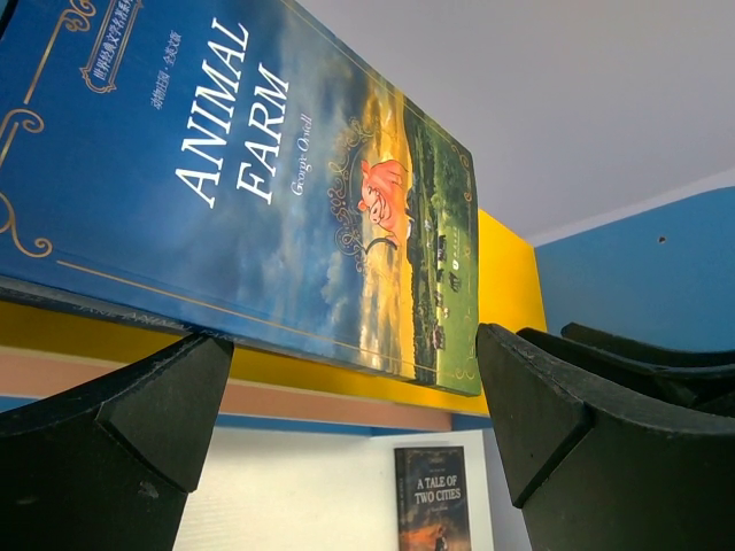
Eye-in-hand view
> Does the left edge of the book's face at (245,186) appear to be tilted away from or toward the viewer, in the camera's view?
toward the viewer
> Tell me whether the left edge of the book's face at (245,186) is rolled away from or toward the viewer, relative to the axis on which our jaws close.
toward the viewer
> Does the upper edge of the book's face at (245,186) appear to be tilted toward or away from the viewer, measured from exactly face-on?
away from the viewer
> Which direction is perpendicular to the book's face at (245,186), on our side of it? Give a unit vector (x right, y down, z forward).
(0.70, -0.20, -0.68)
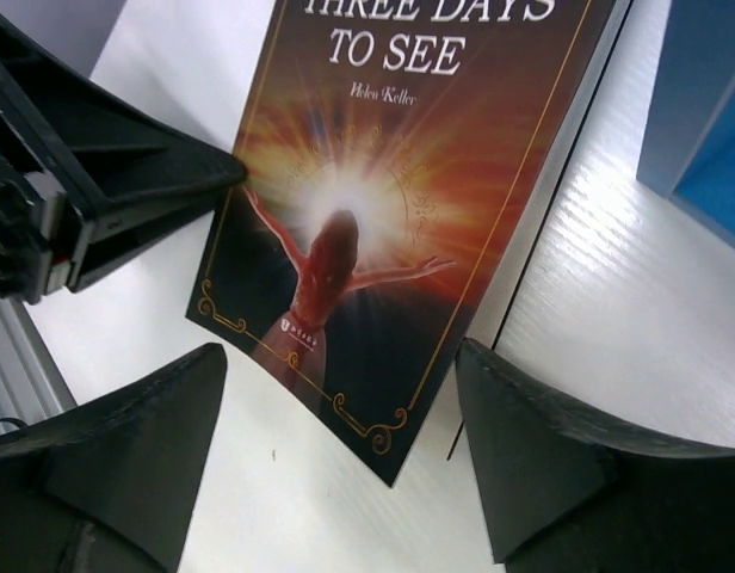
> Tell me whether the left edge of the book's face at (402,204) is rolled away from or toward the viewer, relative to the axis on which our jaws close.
away from the viewer
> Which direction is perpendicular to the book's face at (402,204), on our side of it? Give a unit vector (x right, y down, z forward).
(-0.50, -0.01, -0.86)
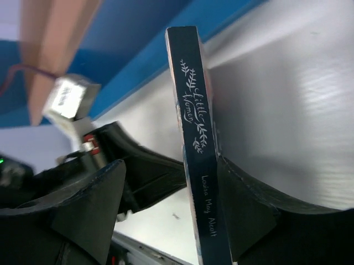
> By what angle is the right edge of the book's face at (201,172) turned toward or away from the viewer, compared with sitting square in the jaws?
away from the viewer by 4 degrees
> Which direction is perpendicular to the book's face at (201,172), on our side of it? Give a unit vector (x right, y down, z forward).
(0.06, -0.04, -1.00)
